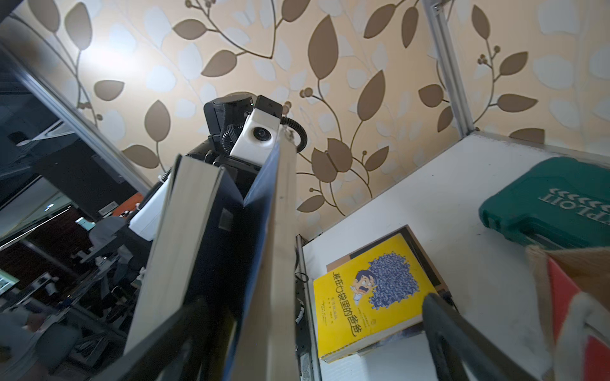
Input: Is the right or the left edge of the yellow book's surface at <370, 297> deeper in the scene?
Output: the left edge
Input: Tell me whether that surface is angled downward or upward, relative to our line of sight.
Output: upward
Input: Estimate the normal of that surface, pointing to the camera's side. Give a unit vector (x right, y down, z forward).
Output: [-0.53, -0.74, -0.42]
